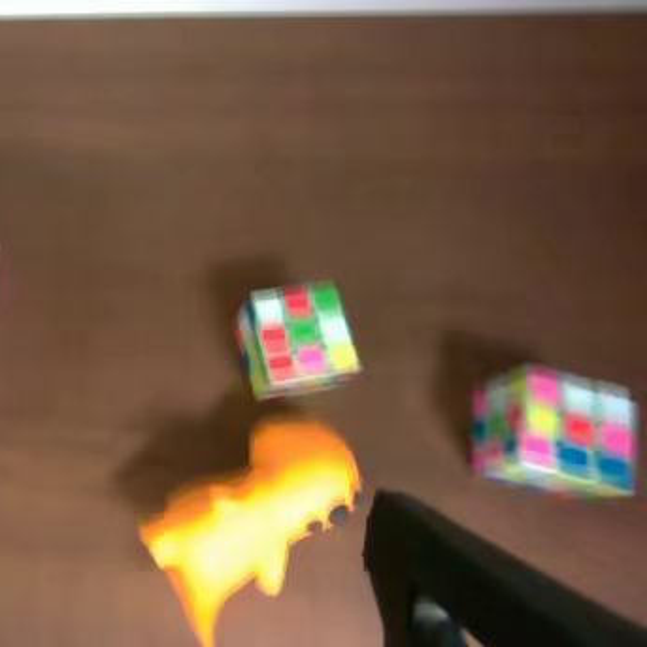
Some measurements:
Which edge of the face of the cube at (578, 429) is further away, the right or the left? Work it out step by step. Normal (right, down, forward): [0.44, -0.28, -0.85]
Result: Right.
